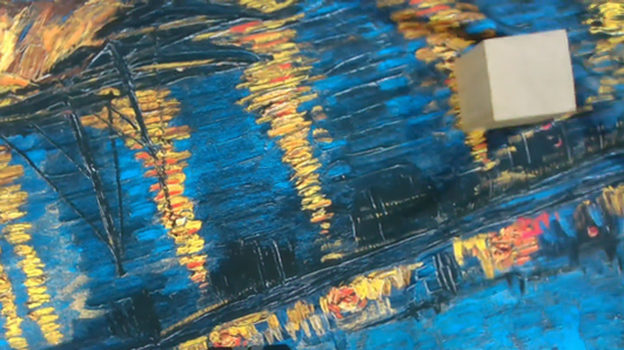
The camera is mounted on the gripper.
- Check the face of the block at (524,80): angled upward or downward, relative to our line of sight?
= Up
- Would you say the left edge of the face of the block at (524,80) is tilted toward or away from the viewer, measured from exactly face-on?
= Toward
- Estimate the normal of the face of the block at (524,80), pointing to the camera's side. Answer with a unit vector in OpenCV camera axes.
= (0.11, -0.08, -0.99)
